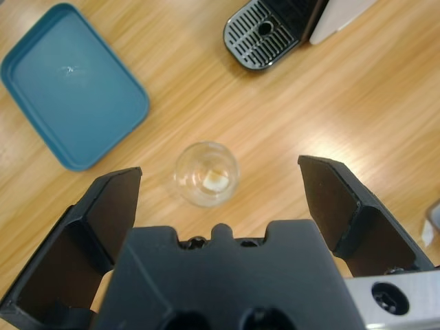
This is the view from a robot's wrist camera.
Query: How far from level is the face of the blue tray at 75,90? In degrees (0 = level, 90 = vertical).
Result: 0°
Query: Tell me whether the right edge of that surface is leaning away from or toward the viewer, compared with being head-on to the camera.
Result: toward
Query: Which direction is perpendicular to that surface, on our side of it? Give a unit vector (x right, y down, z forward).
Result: x=-0.10, y=-0.03, z=-0.99
